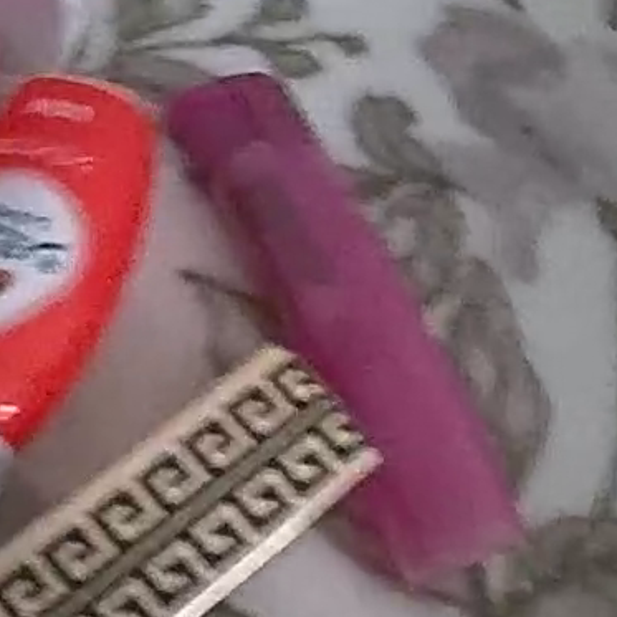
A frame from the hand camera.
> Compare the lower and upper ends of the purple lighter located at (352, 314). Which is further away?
The upper end.
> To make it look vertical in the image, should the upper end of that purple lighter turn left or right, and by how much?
Turn it right by 28°.
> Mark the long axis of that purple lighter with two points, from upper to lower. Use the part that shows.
(209, 76) and (473, 566)
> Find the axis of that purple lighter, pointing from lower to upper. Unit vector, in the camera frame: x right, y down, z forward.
[-0.44, -0.84, 0.32]
